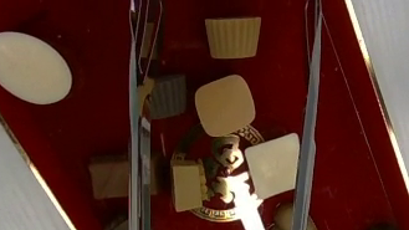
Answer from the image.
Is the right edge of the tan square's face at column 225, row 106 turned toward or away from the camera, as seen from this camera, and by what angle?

away from the camera by 5°

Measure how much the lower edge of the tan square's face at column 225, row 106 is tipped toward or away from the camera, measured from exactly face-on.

away from the camera by 3°

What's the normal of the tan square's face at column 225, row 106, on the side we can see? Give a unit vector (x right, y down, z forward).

[0.04, 0.07, -1.00]

